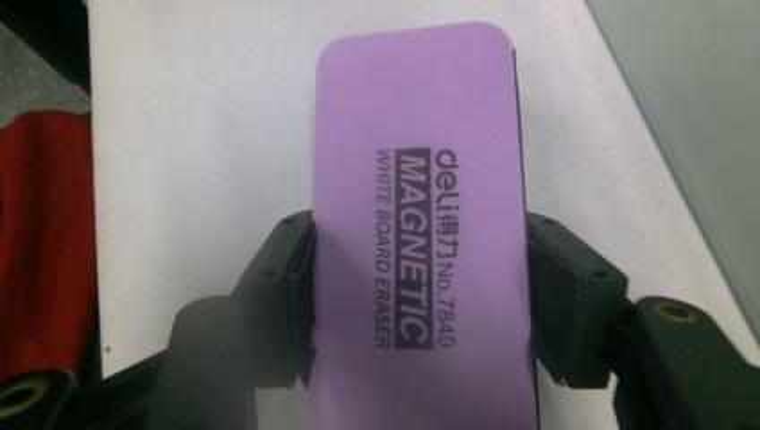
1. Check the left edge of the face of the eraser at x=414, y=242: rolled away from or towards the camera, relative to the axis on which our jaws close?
Away.
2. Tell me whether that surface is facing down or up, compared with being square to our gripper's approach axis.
Up.
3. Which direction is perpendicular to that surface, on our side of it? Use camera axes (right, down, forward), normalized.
x=-0.19, y=-0.15, z=-0.97
